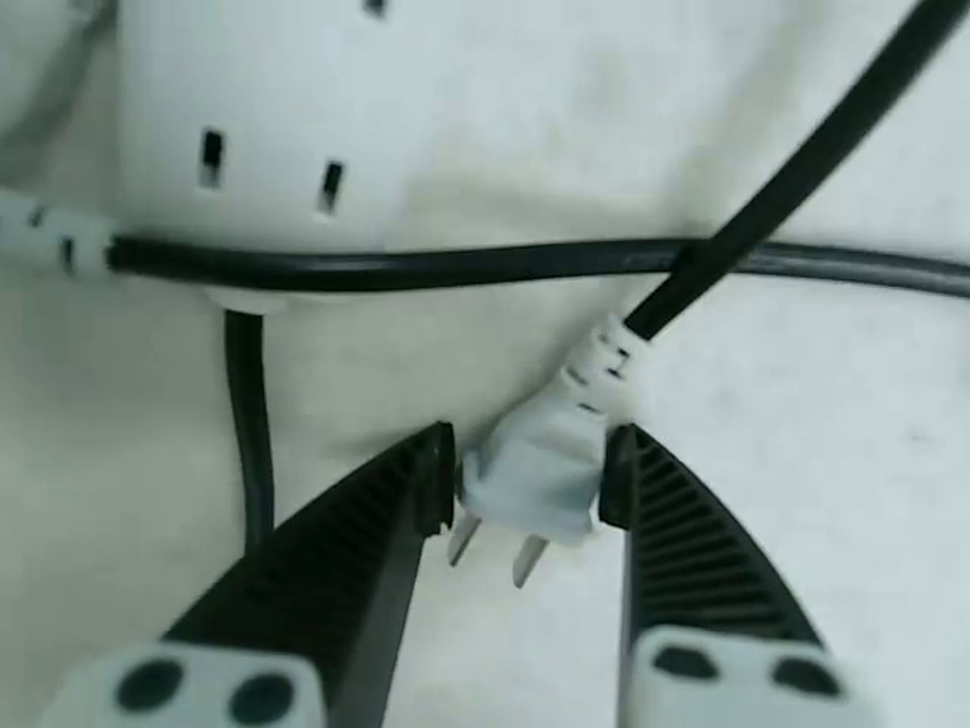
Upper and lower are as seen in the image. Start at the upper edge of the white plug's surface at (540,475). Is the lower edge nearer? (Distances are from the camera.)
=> no
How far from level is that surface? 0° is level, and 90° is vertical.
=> 24 deg
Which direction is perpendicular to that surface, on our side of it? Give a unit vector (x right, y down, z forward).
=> [-0.13, 0.21, -0.97]
